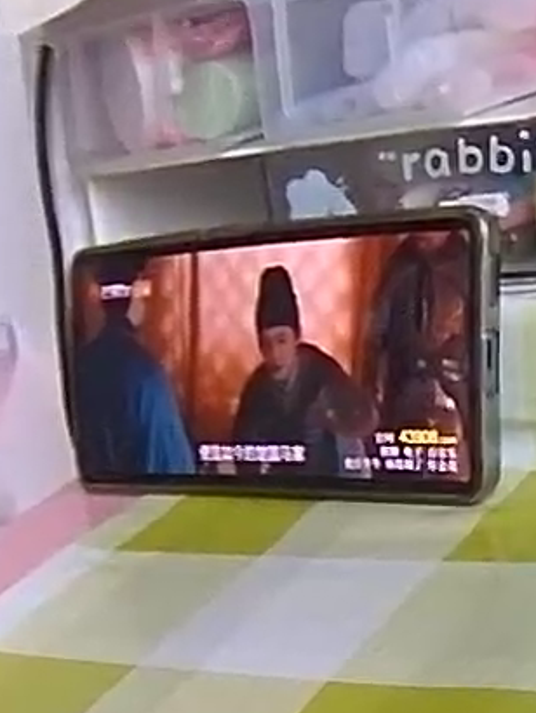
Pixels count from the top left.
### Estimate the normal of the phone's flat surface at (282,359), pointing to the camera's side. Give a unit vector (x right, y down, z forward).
x=-0.64, y=0.07, z=-0.77

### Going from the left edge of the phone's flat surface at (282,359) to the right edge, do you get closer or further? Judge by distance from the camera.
closer

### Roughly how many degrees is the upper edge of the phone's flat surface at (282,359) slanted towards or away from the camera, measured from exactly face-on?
5° towards the camera

